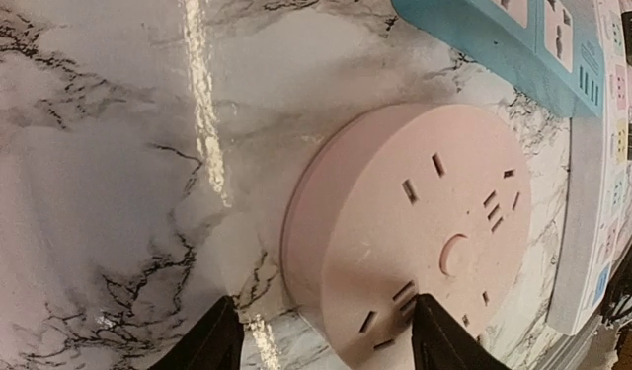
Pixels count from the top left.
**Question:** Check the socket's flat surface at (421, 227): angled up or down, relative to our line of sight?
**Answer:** down

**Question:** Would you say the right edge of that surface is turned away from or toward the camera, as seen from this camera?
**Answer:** away

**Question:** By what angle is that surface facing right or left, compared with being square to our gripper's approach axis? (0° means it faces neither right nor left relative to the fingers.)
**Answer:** 29 degrees right

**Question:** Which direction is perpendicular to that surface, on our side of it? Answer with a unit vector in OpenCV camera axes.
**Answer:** [0.43, 0.19, -0.88]

